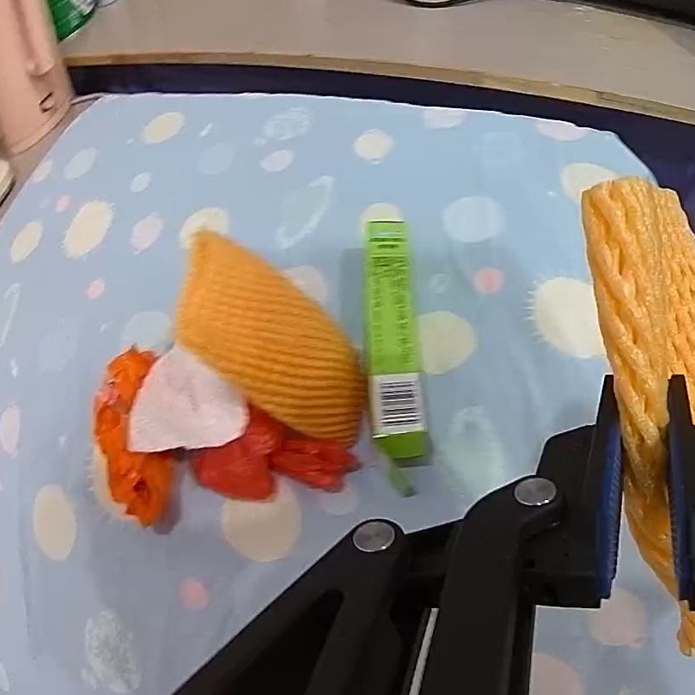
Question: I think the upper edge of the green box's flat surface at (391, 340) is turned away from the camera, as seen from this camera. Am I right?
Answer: yep

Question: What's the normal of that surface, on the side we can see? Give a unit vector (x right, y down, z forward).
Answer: x=-0.13, y=-0.51, z=-0.85

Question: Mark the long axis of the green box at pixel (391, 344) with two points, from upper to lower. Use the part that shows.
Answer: (390, 221) and (401, 466)

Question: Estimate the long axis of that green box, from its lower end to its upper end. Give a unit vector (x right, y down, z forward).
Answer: x=0.03, y=-0.86, z=0.51

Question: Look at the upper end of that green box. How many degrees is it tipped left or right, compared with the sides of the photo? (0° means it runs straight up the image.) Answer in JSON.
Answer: {"direction": "left", "degrees": 2}

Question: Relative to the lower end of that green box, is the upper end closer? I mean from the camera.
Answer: nope

